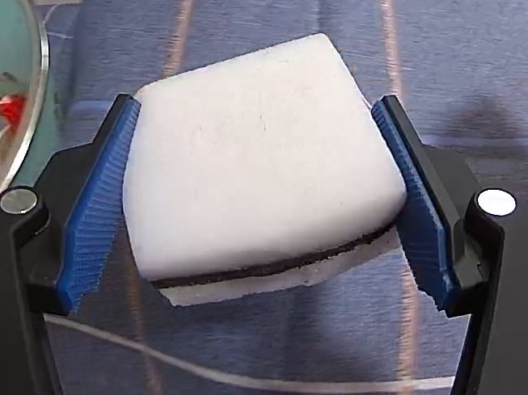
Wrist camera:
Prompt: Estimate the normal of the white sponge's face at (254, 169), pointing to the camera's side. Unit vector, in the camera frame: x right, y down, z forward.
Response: (-0.10, -0.49, -0.87)

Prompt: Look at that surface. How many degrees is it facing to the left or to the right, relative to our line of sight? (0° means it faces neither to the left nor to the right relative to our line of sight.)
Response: left by 8°

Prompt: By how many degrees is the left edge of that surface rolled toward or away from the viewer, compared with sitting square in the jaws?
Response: away by 7°

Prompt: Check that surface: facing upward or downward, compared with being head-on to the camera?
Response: up

